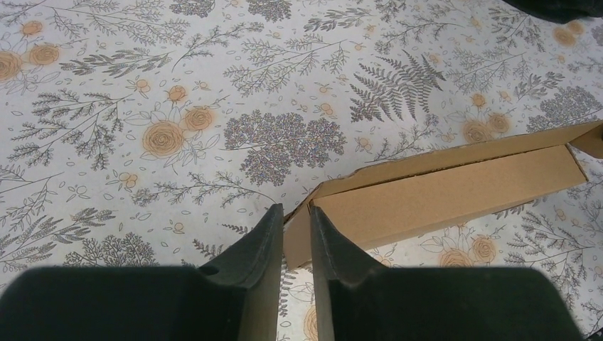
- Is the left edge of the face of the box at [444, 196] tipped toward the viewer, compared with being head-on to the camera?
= yes
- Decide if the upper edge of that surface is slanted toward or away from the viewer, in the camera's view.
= away
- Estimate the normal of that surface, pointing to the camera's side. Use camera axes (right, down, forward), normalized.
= x=0.20, y=-0.23, z=-0.95
